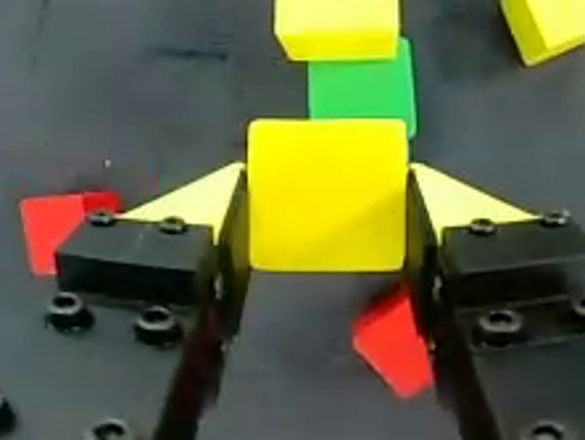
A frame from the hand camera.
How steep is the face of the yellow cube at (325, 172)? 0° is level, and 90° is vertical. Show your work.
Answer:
Normal (right, down, forward): (-0.08, -0.18, -0.98)
Up: (-0.14, 0.07, -0.99)
Result: 15 degrees
